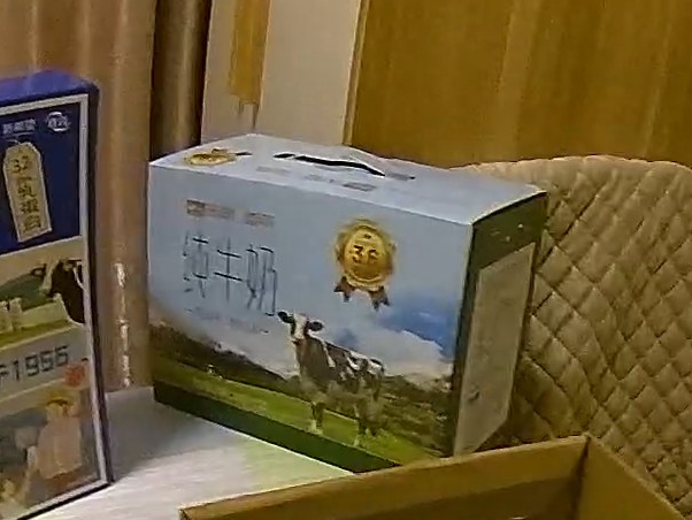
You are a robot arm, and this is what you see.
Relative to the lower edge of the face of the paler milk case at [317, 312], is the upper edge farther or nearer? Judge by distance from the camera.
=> nearer
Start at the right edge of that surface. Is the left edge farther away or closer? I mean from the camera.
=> farther away
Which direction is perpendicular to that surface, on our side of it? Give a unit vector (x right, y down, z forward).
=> [-0.54, 0.22, -0.81]
